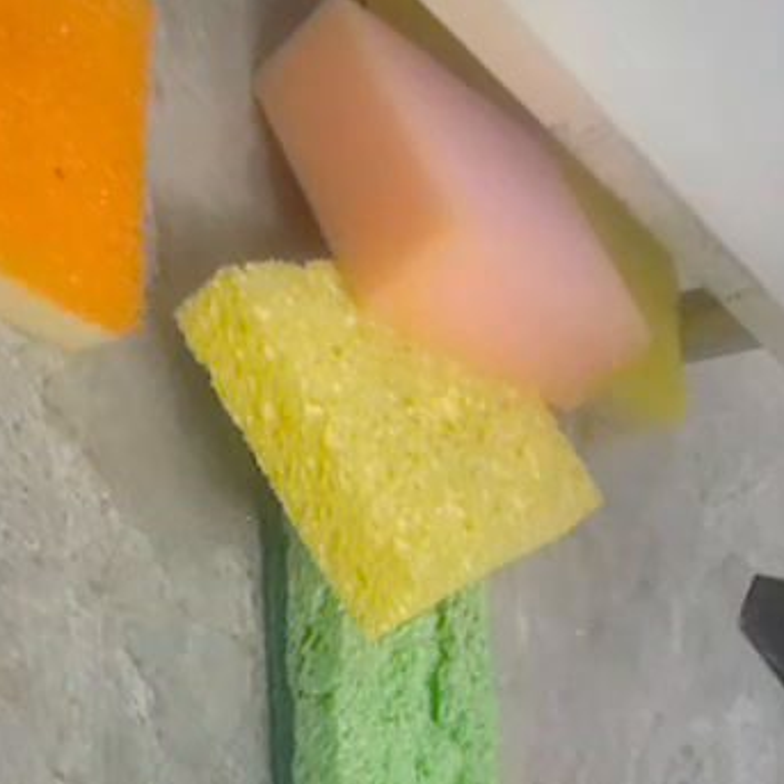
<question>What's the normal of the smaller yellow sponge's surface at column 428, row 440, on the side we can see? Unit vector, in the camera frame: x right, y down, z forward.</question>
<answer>x=0.73, y=-0.54, z=-0.41</answer>
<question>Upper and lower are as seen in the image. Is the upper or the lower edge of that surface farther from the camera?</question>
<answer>Upper.</answer>
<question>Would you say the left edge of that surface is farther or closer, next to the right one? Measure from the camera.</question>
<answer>Closer.</answer>
